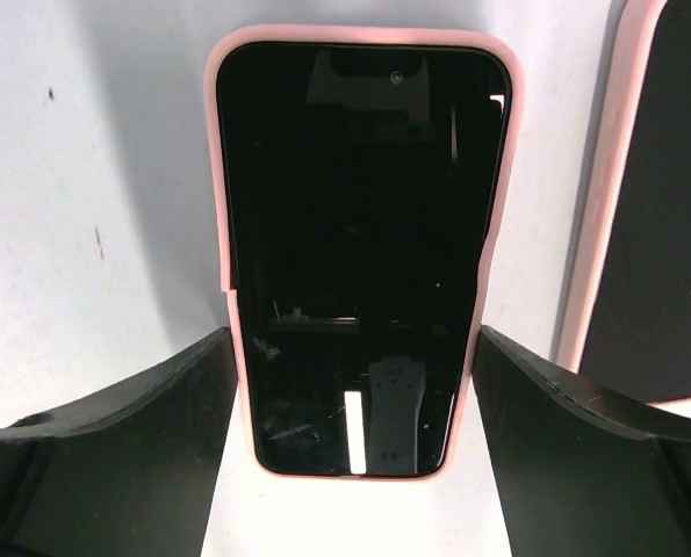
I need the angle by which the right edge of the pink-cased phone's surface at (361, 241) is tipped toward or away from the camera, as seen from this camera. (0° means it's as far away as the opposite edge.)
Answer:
3° away from the camera
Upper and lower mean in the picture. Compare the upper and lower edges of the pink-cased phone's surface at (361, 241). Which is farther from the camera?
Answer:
the lower edge
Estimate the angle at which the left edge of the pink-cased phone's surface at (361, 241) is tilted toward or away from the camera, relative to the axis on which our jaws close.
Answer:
3° toward the camera
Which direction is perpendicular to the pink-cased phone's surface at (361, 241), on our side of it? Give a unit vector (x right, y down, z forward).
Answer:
[0.02, 0.46, -0.89]
